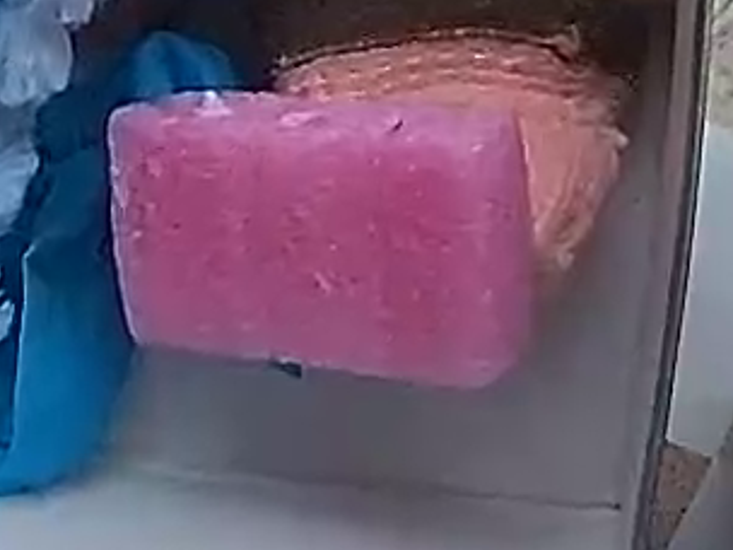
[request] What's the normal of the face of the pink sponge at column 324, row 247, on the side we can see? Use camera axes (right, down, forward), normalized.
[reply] [-0.39, 0.33, -0.86]
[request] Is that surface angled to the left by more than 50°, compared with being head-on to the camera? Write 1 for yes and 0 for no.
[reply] 0
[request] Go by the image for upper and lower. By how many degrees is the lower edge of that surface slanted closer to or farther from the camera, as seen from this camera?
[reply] farther from the camera by 20°
